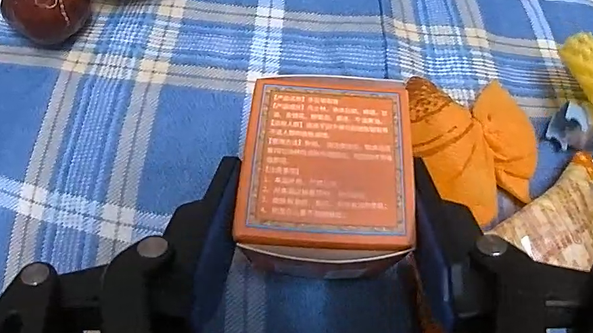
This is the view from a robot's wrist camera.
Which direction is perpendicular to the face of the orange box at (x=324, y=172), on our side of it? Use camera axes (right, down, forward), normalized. x=0.00, y=-0.36, z=-0.93
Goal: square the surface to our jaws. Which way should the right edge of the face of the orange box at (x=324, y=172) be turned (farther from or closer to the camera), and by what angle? Turn it 3° closer to the camera.
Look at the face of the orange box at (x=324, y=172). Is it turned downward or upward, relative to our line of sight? Up.
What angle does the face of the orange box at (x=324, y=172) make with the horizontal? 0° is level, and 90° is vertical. 4°.
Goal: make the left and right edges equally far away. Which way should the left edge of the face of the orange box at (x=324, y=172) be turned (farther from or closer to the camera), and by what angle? Turn it 4° farther from the camera.
